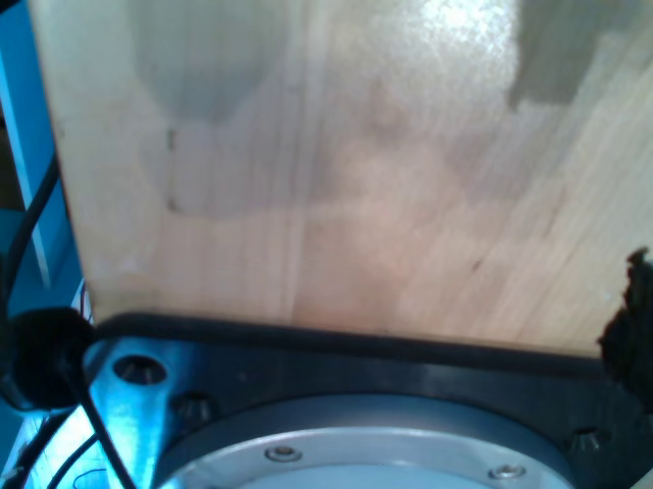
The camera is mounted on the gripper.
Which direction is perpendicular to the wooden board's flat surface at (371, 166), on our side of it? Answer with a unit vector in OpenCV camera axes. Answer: [-0.01, 0.67, -0.74]
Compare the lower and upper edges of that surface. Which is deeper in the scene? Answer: Lower.
